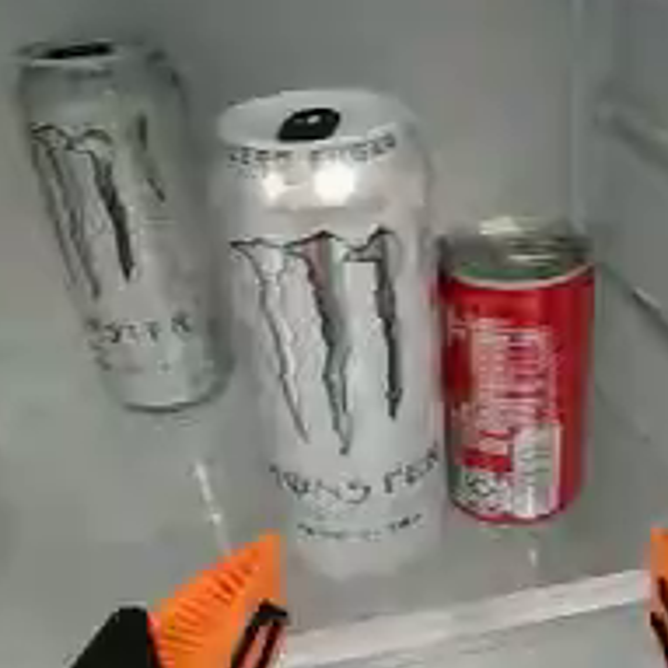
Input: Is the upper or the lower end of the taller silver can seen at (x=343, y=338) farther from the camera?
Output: lower
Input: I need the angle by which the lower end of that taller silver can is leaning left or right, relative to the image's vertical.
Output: 7 degrees right
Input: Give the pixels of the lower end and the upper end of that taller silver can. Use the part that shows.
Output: (x=372, y=572) and (x=312, y=91)
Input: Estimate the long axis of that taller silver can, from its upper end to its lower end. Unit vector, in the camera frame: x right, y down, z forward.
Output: (0.11, 0.90, 0.42)
